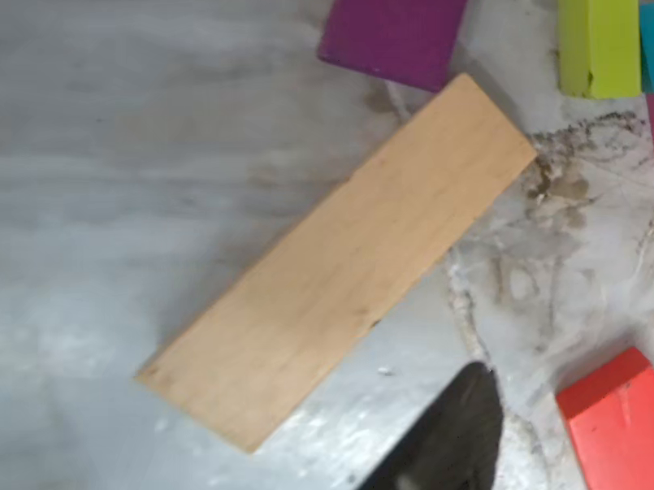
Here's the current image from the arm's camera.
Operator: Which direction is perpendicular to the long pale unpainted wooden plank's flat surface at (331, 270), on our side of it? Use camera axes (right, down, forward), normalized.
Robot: (-0.08, 0.25, -0.97)
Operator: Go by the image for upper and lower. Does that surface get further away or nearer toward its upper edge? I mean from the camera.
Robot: Nearer.
